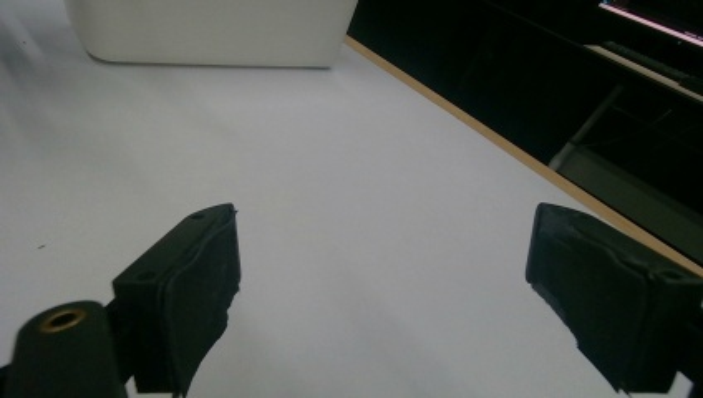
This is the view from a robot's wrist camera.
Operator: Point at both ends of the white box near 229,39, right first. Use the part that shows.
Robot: 355,40 and 75,38
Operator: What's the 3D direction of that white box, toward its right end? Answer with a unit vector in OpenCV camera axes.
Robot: (0.77, -0.25, 0.58)
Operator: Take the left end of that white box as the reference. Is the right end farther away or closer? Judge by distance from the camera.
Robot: farther away
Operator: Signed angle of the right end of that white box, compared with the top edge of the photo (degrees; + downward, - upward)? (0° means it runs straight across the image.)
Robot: 1
